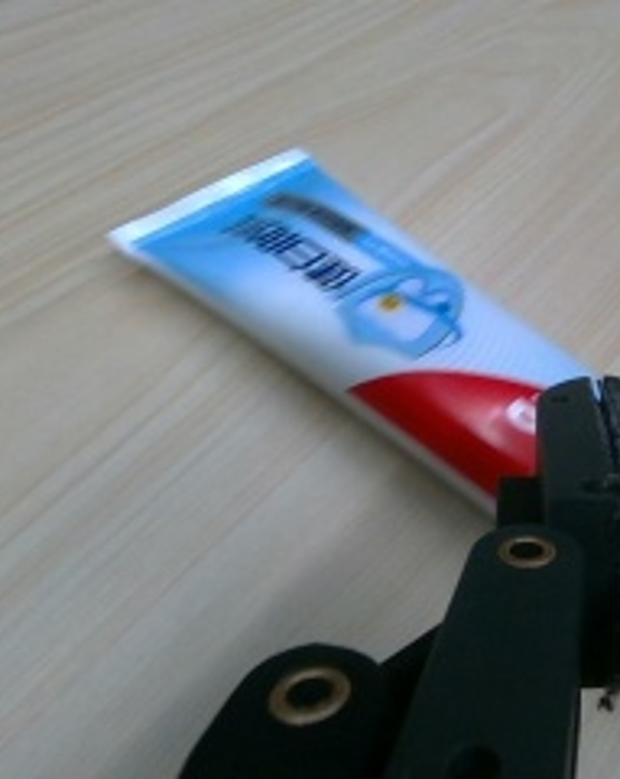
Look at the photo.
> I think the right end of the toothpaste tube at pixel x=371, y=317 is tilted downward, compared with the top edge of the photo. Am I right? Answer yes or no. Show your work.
Ends: right x=549, y=449; left x=166, y=163
Result: Yes
